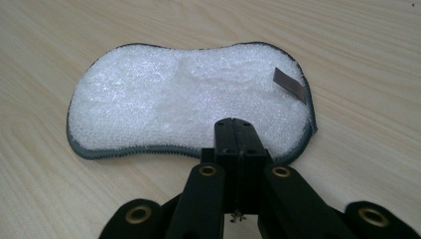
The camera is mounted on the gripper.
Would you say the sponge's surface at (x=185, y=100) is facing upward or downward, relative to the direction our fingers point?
up
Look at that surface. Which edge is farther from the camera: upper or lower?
upper
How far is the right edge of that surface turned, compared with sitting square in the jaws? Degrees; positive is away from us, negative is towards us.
-4
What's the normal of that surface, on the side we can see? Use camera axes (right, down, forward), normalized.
(-0.06, -0.45, -0.89)
